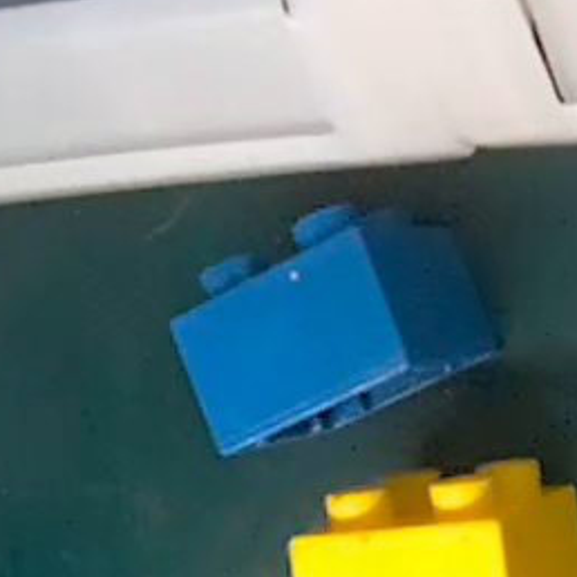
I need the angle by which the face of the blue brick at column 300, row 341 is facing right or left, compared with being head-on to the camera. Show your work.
Normal (right, down, forward): [-0.45, -0.01, -0.89]
Result: Left by 26°
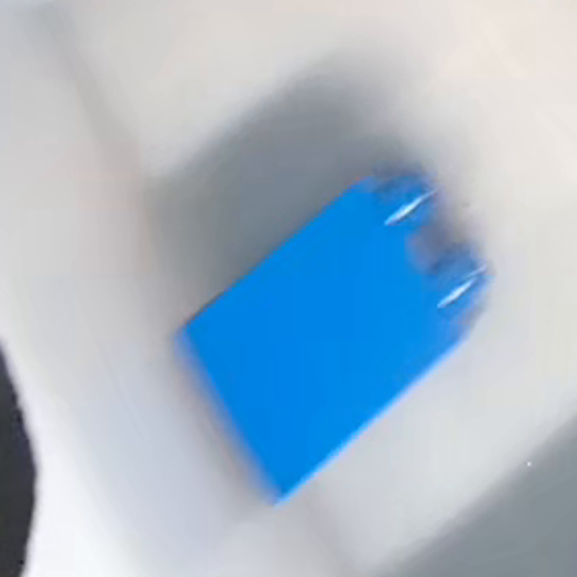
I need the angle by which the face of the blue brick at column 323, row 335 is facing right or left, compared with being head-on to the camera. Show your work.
Normal (right, down, forward): [-0.23, 0.14, -0.96]
Result: Left by 12°
